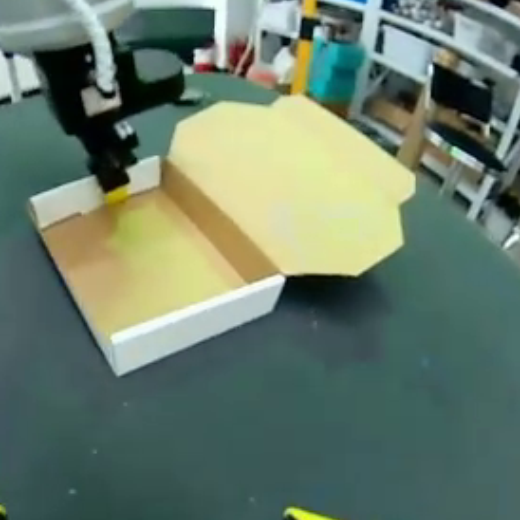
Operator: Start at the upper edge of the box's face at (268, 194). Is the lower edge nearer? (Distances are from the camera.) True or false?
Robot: true
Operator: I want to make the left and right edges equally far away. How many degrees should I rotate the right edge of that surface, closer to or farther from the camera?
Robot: turn it farther from the camera by 2°
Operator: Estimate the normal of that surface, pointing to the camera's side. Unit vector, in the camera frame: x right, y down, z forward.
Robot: (-0.03, -0.59, -0.81)
